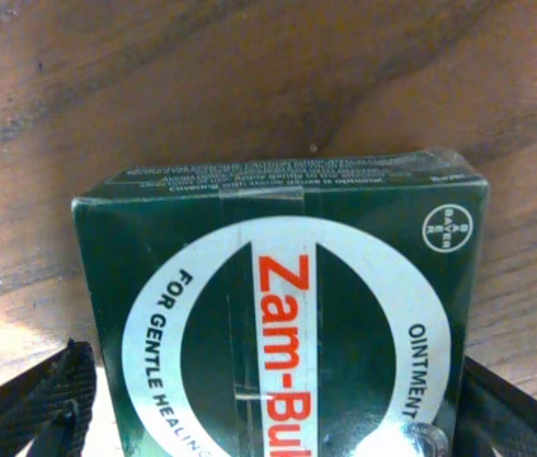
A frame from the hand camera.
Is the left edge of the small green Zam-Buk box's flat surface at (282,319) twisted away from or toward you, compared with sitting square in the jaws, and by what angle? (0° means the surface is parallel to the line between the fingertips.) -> Away from me by 2 deg
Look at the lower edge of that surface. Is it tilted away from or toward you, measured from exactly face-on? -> Away from me
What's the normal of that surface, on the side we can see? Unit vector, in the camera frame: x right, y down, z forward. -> x=-0.02, y=0.32, z=-0.95
